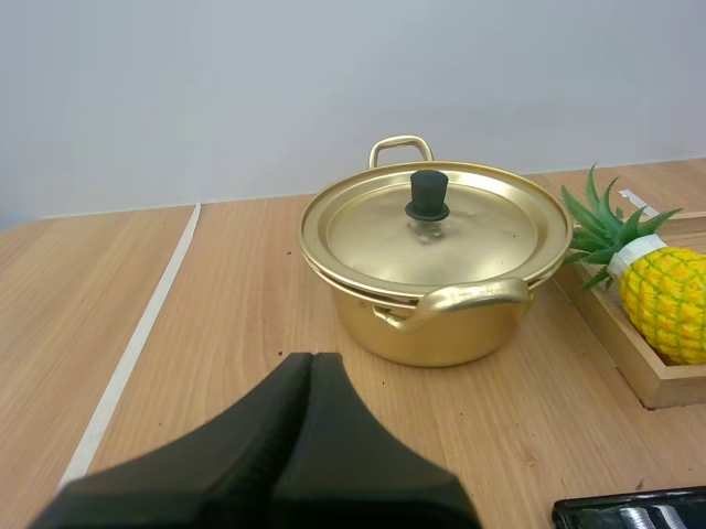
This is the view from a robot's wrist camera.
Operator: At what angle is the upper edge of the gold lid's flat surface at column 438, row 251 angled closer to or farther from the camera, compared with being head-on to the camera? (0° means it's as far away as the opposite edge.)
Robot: 55 deg farther
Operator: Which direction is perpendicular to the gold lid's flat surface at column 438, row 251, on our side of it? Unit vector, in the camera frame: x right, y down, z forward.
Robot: (-0.10, -0.81, -0.58)
